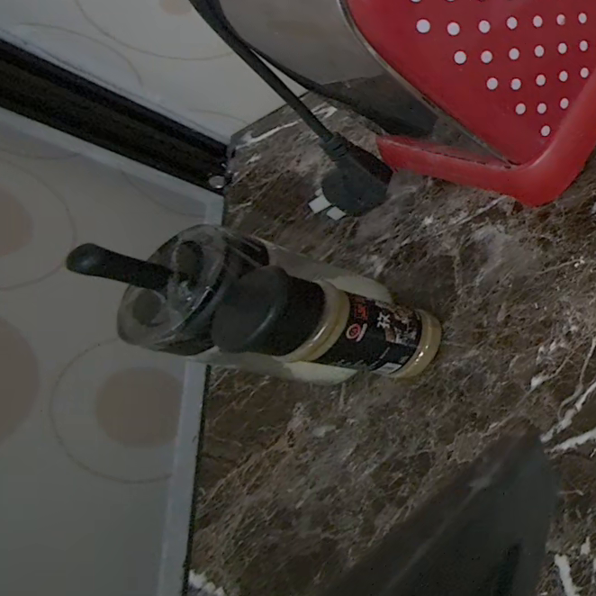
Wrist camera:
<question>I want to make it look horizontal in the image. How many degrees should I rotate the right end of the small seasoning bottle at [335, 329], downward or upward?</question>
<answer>turn it 13 degrees up</answer>
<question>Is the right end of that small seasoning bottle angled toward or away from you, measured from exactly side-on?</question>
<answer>away</answer>
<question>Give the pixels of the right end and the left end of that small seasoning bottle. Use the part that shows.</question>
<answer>[436, 352] and [218, 303]</answer>
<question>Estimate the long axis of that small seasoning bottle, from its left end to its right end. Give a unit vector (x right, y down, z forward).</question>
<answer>[0.79, 0.32, 0.52]</answer>
